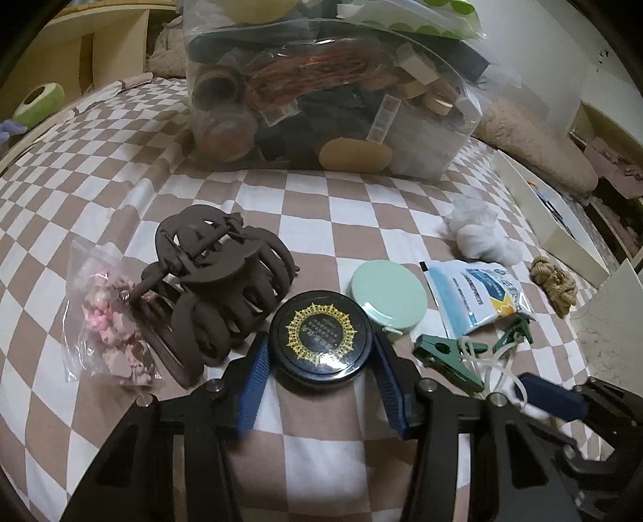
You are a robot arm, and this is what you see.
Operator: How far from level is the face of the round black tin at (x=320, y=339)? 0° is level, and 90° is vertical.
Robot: 8°
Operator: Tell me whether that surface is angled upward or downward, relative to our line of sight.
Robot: up
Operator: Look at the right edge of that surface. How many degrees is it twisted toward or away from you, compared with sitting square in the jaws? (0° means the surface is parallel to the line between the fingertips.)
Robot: 1° away
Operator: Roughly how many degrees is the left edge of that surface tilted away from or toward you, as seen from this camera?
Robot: 3° toward
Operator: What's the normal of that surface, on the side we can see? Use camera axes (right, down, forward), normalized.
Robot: (0.05, -0.65, -0.76)
